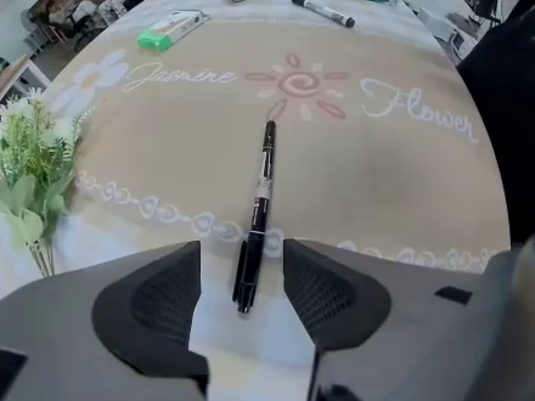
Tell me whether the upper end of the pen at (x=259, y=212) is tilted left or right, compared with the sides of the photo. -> Right.
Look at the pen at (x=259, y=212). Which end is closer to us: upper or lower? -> Lower.
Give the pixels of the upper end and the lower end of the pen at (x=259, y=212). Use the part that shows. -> (x=273, y=120) and (x=239, y=312)
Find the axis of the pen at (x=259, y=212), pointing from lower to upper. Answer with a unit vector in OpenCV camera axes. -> [0.15, -0.96, 0.24]
